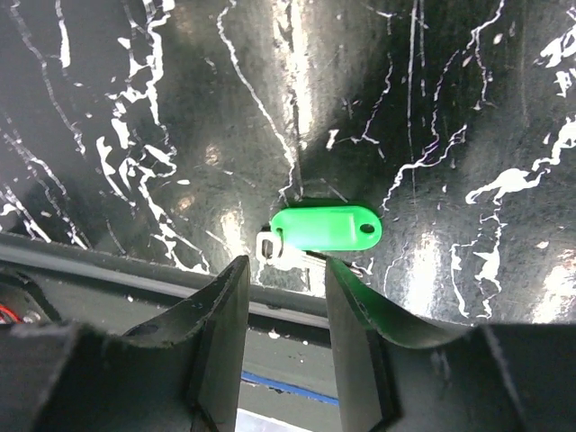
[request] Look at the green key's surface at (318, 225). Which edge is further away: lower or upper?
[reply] the lower edge
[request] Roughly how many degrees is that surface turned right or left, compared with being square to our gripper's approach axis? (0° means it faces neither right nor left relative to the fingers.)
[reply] left by 24 deg
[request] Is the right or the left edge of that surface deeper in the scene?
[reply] the left edge
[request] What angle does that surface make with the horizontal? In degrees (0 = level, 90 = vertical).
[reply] 7 deg
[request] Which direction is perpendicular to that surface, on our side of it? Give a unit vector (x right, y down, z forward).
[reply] x=-0.39, y=0.47, z=-0.79
